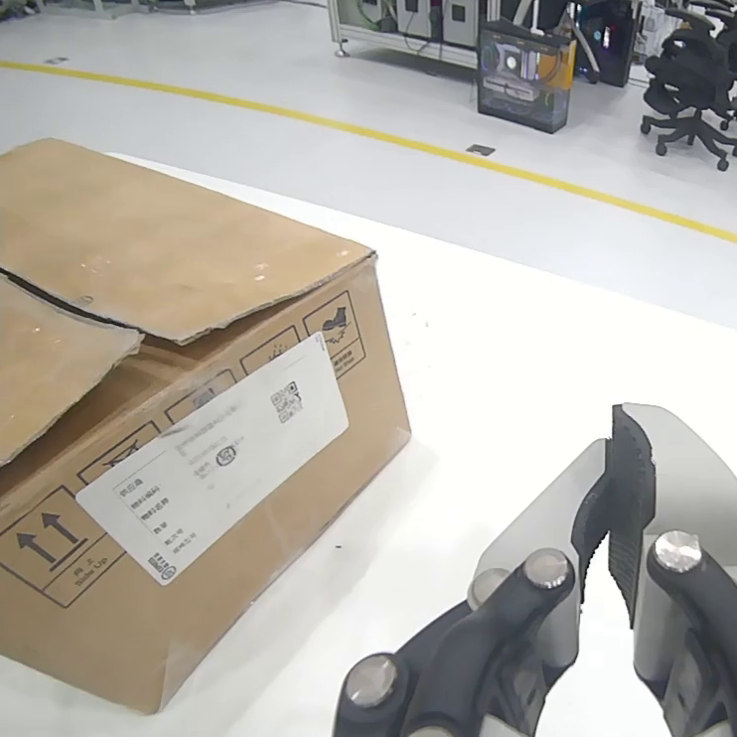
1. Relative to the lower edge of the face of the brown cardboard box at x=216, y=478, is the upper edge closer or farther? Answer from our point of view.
closer
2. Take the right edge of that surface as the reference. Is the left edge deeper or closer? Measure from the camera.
closer
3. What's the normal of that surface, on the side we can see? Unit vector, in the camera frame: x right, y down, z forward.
(0.74, 0.33, -0.58)
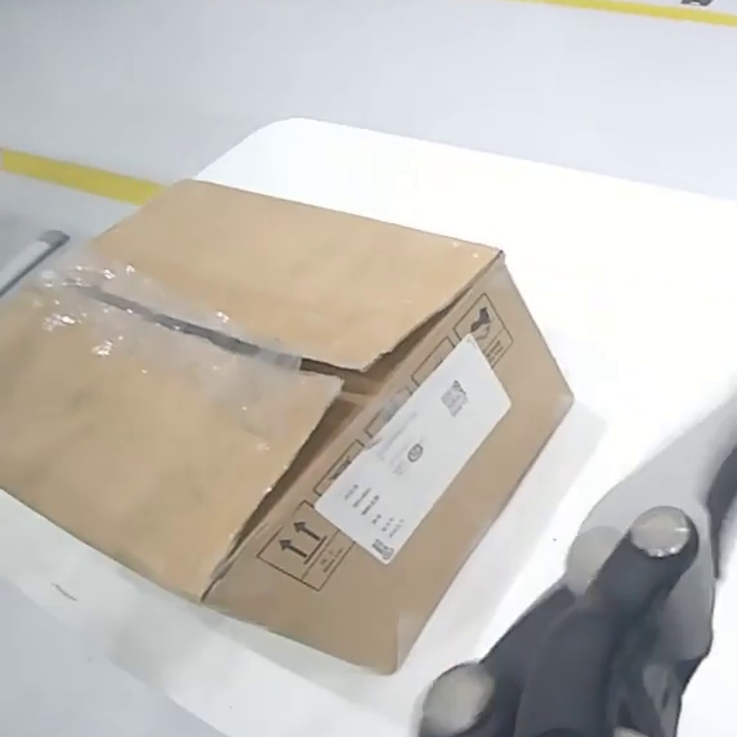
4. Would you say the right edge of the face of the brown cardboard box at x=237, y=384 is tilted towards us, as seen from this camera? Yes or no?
yes
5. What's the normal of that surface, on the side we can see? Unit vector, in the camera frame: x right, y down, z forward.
(-0.50, -0.58, -0.64)
